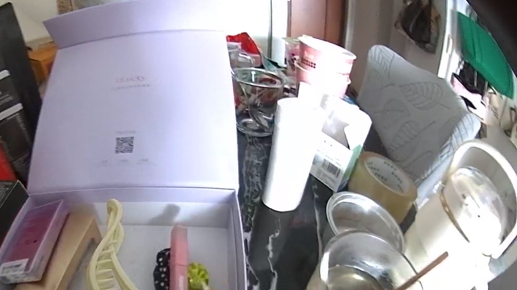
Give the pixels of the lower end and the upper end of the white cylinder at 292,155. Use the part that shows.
276,210 and 304,99
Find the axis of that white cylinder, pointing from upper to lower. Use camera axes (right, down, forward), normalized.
[-0.17, 0.86, 0.48]
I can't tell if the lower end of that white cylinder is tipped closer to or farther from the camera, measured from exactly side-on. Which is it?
Farther from the camera.
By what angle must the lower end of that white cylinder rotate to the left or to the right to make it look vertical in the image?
Turn it to the right by 14 degrees.
